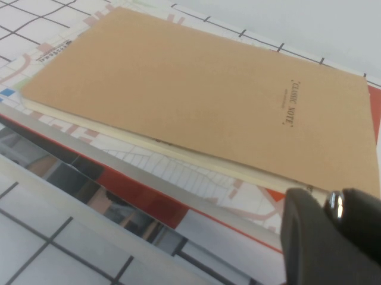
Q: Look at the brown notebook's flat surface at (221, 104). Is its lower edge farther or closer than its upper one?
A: closer
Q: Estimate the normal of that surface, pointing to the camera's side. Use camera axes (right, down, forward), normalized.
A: x=0.13, y=-0.72, z=-0.69
